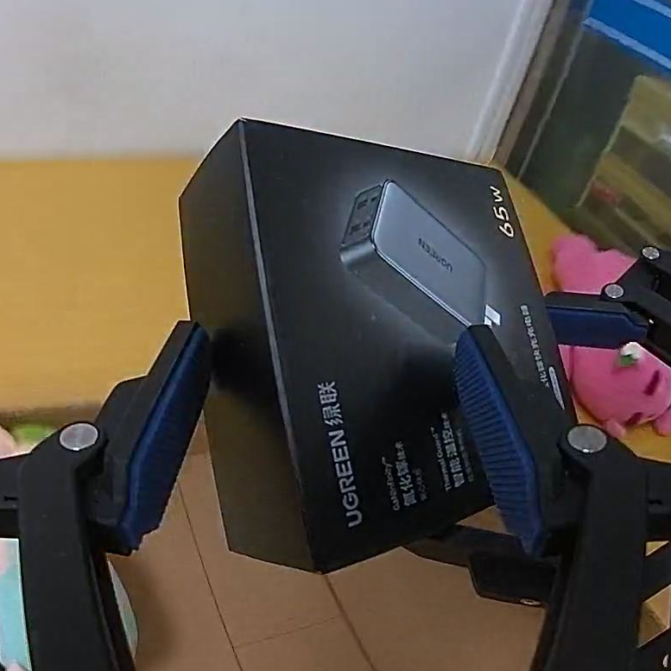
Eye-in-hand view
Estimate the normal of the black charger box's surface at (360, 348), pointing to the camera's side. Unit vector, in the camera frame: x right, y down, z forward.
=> [0.51, -0.21, -0.83]
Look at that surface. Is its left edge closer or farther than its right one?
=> closer
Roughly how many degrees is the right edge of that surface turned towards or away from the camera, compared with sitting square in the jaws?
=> away by 29°
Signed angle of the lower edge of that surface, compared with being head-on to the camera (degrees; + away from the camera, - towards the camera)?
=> -13
